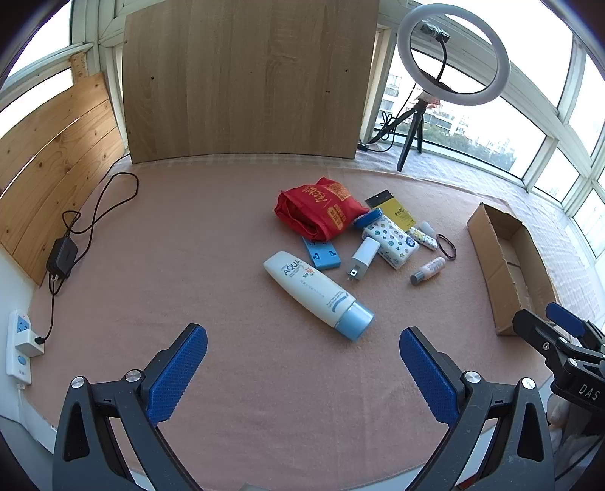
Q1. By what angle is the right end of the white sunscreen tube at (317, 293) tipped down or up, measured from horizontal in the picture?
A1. down by 38°

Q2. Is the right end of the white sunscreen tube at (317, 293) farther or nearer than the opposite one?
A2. nearer

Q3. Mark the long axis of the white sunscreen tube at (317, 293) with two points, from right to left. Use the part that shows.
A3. (366, 330) and (269, 255)

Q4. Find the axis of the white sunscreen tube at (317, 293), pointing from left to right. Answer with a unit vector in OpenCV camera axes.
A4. [0.75, 0.53, -0.41]

